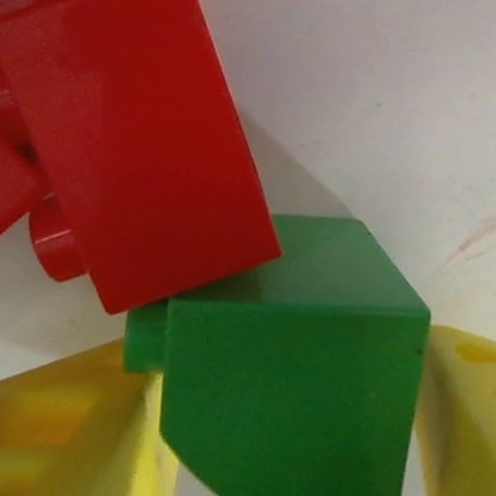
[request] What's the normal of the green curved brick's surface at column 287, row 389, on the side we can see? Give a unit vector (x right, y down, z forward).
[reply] [0.02, 0.39, -0.92]
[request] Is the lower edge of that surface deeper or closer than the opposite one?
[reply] deeper
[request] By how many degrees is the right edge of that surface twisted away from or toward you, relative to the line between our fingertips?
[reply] away by 6 deg
